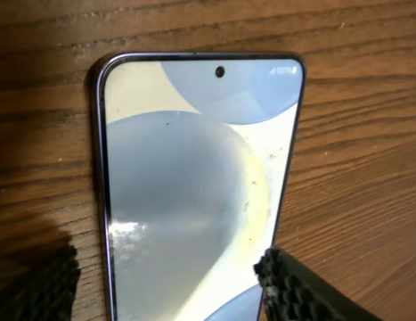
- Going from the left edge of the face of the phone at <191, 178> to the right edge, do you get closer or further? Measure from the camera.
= Further.
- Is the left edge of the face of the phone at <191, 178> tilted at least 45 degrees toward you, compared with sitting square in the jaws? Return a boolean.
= False
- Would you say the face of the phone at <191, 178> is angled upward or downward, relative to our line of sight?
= Down.
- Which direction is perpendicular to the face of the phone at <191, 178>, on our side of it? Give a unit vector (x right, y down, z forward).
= (0.54, 0.35, -0.76)
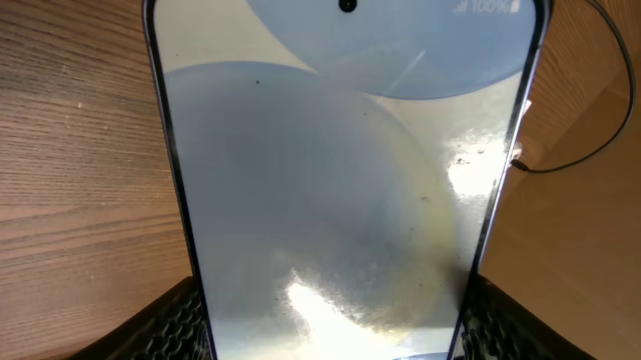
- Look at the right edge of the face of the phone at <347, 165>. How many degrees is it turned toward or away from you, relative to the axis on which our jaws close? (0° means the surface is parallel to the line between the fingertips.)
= 1 degree away.
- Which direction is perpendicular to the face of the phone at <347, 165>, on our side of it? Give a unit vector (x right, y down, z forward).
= (0.01, 0.39, -0.92)
